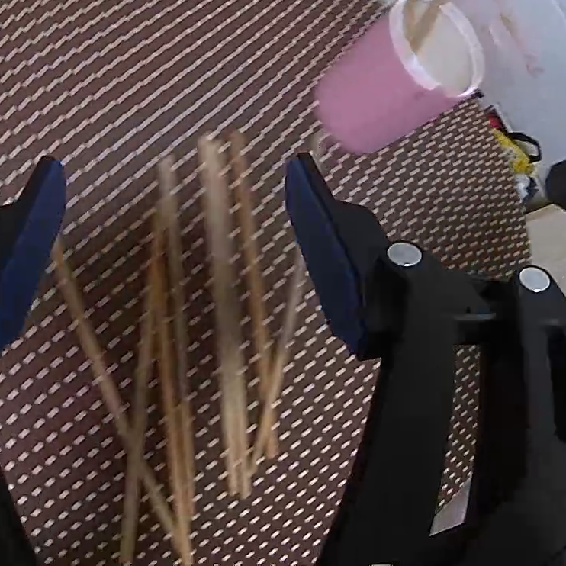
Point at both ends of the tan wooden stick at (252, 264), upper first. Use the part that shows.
(234, 131) and (267, 395)
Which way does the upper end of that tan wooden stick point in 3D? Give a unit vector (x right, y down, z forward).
[-0.15, -0.99, 0.00]
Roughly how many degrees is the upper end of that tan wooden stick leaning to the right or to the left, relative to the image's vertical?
7 deg to the left.
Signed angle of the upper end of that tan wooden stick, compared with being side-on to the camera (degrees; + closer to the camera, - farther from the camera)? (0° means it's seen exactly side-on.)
-3
